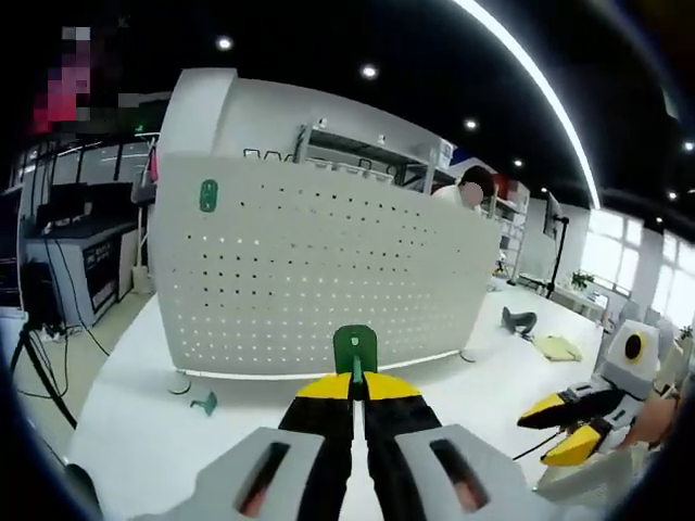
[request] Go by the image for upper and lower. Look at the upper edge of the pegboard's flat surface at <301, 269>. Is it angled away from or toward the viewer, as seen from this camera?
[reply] toward
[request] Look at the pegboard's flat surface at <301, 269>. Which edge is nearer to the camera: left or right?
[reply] left
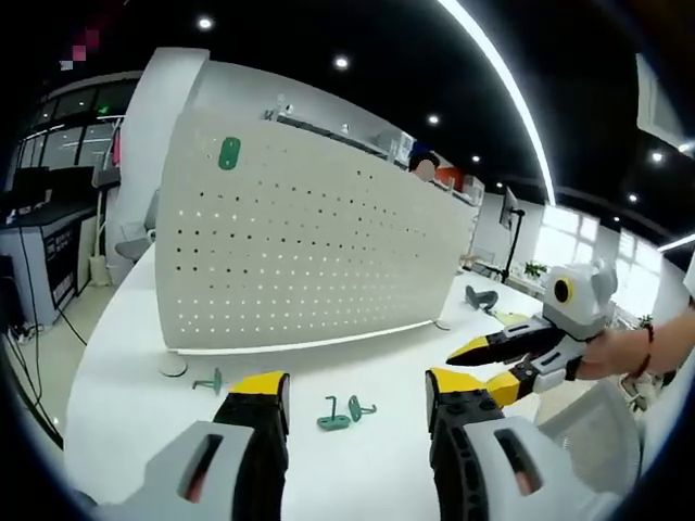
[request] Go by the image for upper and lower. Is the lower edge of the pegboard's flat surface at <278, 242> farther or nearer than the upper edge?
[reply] farther
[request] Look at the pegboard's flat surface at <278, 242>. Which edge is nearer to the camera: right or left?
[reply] left
